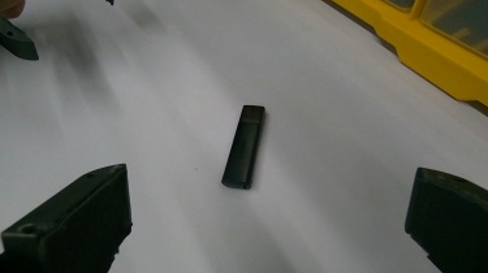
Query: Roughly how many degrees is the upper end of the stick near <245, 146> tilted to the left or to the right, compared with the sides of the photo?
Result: Right by 14°.
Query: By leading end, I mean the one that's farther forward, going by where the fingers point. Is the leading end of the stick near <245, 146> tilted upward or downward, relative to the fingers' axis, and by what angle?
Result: Up by 42°.
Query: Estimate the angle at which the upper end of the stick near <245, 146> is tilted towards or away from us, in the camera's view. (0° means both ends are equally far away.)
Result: Away by 32°.
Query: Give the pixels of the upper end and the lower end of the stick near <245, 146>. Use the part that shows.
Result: <255, 104> and <234, 188>
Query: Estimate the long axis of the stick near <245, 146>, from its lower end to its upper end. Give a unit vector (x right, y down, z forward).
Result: (0.21, -0.82, 0.54)
